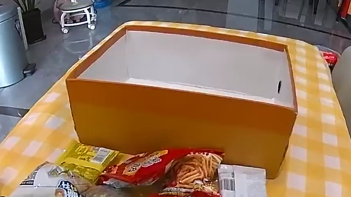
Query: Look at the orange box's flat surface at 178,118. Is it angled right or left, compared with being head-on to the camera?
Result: Left.
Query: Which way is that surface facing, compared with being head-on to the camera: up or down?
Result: Down.
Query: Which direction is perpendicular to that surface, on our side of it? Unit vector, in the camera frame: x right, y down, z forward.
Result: [-0.23, 0.51, -0.83]
